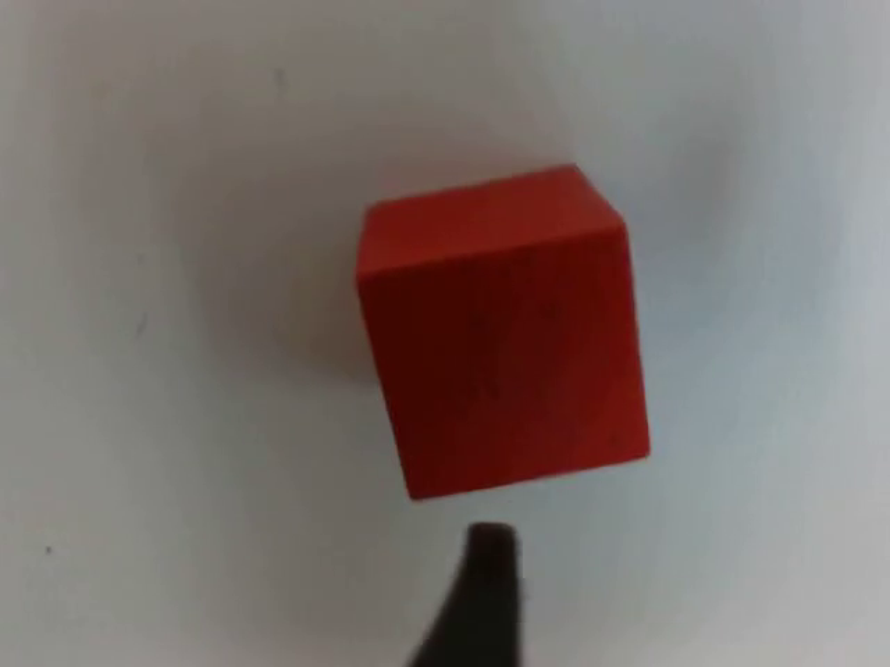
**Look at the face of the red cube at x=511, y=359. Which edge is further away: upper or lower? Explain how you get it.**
Normal (right, down, forward): (0.02, 0.35, -0.94)
Result: the lower edge

